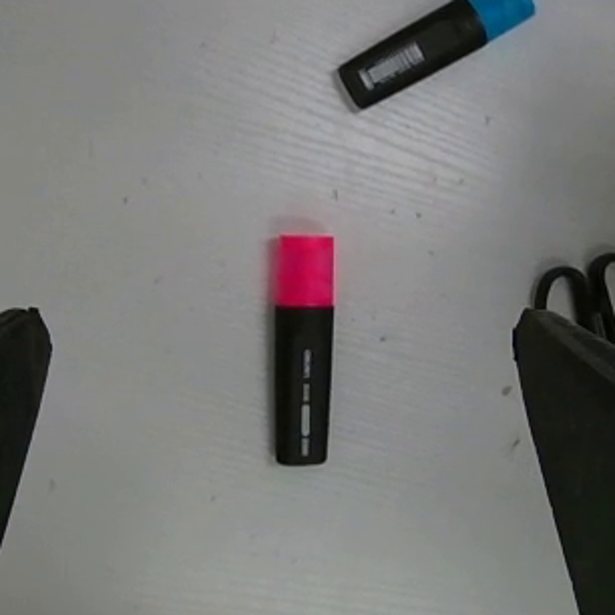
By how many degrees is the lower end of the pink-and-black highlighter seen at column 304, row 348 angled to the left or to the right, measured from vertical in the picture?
Left by 1 degree

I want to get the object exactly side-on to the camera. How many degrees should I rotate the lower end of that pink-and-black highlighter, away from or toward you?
Turn it toward me by 7 degrees

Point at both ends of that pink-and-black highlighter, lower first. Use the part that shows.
column 303, row 465 and column 305, row 235

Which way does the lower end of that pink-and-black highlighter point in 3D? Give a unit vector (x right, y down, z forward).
x=-0.01, y=1.00, z=0.07

